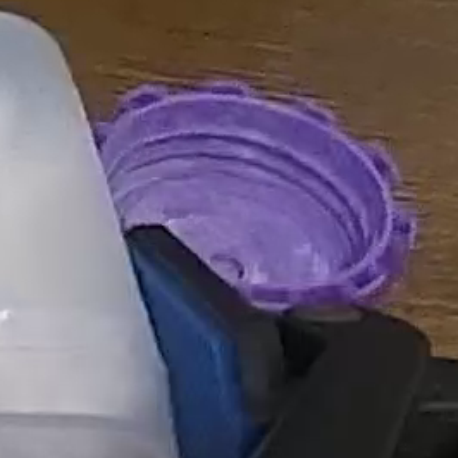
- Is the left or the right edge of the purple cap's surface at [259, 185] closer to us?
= the left edge
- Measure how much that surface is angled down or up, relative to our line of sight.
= 47 degrees up
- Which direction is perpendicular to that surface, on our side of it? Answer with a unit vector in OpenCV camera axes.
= x=0.18, y=-0.70, z=-0.69
